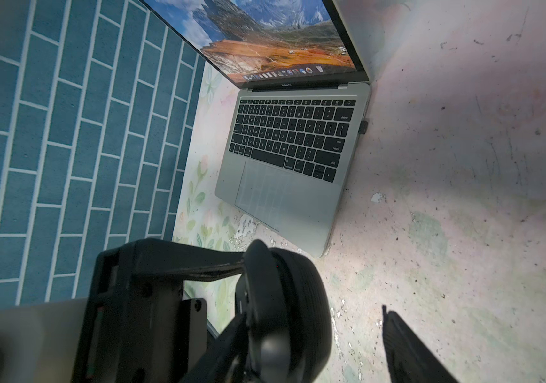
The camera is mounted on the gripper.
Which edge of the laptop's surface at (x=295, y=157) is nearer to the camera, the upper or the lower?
Lower
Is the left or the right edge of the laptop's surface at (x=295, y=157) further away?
Left
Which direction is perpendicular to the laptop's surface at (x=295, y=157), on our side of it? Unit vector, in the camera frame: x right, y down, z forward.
[-0.76, -0.09, -0.65]
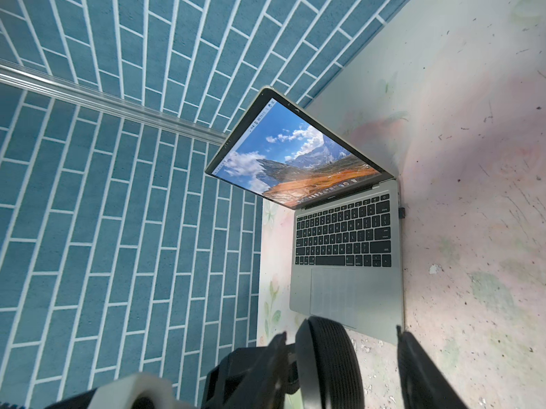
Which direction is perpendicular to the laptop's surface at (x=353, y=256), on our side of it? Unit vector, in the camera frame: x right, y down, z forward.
[-0.91, -0.14, -0.40]
